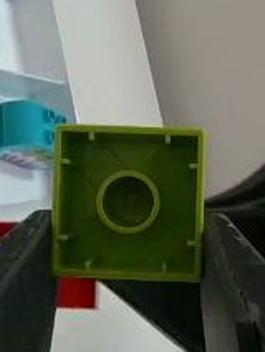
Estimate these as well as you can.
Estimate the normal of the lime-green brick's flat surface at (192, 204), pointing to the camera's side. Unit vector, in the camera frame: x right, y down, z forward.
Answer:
[-0.11, -0.08, -0.99]
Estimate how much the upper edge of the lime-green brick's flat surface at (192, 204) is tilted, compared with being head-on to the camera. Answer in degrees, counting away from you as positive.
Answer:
2
